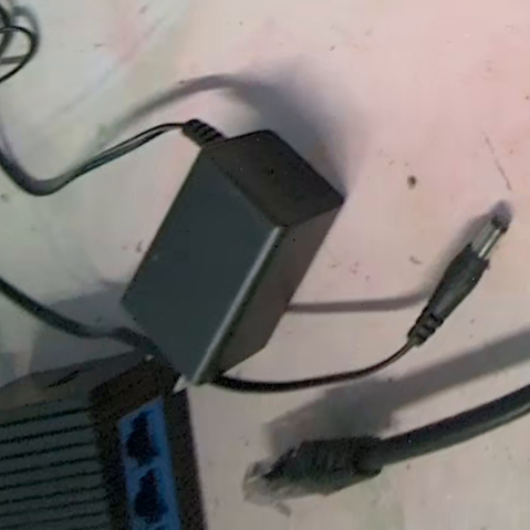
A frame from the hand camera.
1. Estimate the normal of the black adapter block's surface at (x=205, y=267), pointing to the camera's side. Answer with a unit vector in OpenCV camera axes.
[-0.67, 0.26, -0.70]
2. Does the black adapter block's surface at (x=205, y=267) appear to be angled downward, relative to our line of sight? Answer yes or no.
Yes
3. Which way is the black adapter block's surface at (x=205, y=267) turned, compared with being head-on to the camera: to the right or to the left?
To the left
